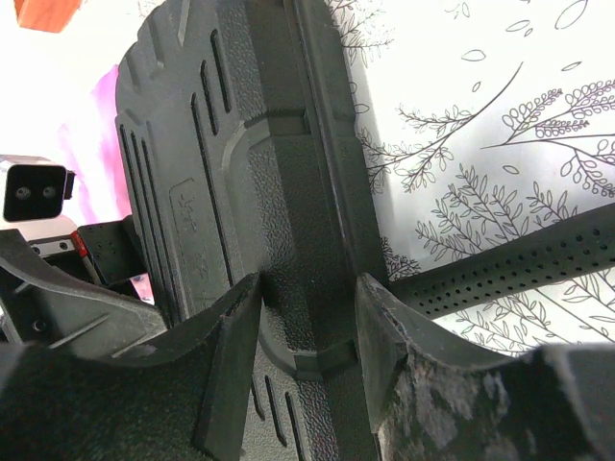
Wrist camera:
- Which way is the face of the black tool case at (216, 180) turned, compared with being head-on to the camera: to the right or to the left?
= To the left
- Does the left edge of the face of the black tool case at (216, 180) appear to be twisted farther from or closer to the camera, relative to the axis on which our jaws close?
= Farther from the camera
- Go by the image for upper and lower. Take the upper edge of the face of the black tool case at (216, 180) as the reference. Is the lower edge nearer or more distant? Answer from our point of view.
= More distant
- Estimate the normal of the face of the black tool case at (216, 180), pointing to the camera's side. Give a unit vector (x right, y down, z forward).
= (-0.72, 0.17, -0.67)
